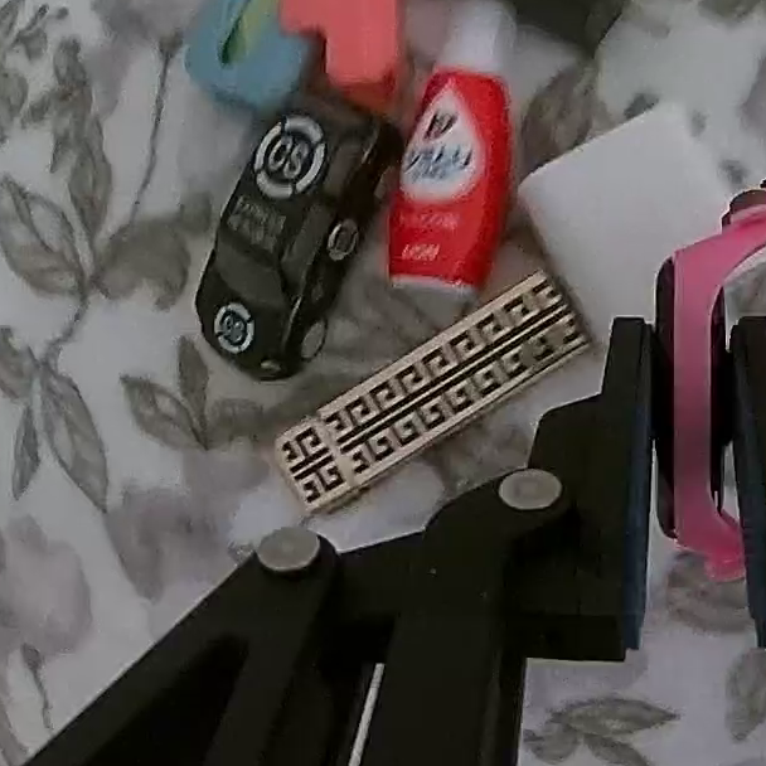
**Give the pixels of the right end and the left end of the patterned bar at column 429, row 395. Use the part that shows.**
column 568, row 302 and column 289, row 484

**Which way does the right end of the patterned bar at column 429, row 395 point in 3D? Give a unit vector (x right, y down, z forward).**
[0.80, -0.53, -0.26]

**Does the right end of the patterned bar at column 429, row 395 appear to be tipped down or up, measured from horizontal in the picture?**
Up

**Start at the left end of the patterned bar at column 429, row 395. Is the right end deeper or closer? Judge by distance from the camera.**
Closer

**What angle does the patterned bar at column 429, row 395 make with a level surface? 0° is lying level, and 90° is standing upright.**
0 degrees

